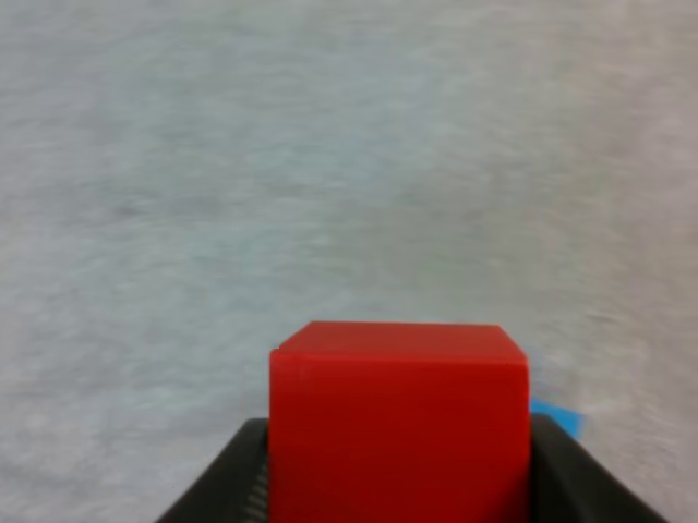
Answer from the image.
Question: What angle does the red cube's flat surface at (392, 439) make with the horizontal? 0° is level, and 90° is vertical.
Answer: 2 degrees

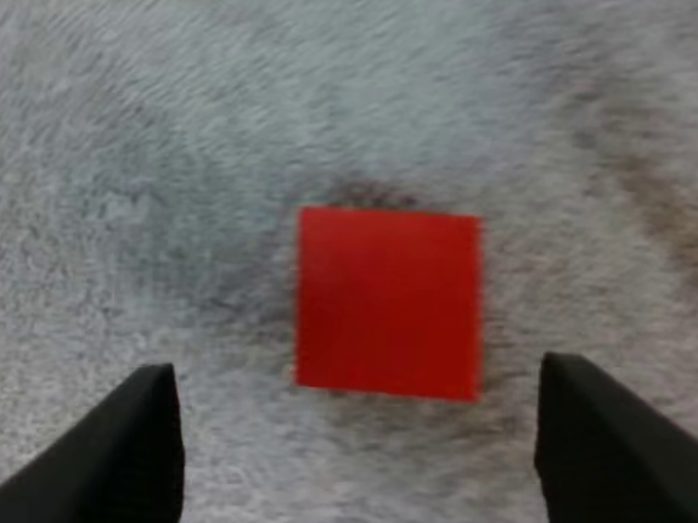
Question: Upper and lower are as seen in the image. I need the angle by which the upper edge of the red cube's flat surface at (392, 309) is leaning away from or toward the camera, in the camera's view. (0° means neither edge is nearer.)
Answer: toward the camera by 6 degrees

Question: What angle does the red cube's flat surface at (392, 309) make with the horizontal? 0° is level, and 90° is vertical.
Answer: 1 degree

